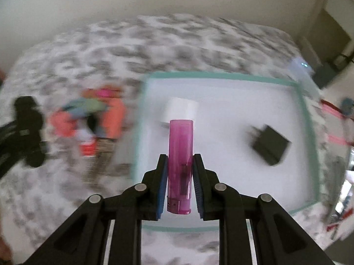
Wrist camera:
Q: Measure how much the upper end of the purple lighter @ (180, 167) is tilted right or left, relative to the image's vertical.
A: 2 deg right
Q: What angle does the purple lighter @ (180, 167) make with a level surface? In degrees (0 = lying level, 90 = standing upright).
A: 9 deg
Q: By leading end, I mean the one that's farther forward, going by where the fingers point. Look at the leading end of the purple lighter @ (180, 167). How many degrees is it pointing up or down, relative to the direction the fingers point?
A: 61 deg up
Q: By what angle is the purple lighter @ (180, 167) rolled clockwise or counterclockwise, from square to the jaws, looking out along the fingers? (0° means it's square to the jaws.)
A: 2 deg clockwise
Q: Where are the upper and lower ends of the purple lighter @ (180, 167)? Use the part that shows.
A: (182, 119) and (178, 214)
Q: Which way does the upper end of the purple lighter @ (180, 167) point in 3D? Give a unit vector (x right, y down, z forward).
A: x=0.04, y=-0.99, z=0.15
